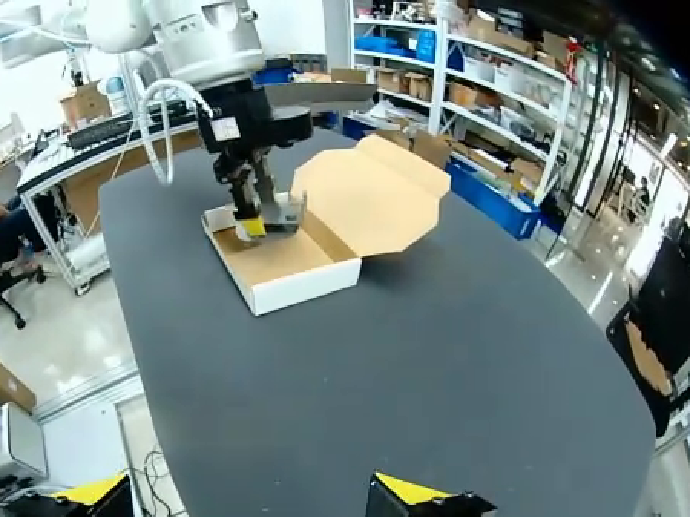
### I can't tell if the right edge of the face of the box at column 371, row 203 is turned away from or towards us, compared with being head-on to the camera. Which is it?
Towards us

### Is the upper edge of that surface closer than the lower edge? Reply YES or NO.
NO

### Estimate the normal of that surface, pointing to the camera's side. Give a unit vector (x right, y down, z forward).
x=-0.31, y=-0.58, z=-0.75

